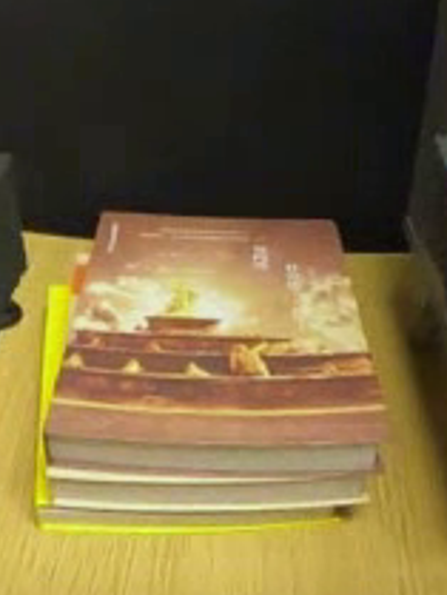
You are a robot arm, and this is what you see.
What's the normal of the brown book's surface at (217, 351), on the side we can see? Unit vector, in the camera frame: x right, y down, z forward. [0.05, -0.77, -0.64]
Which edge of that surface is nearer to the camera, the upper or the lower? Lower.
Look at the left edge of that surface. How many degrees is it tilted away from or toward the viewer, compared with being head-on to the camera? 4° toward.
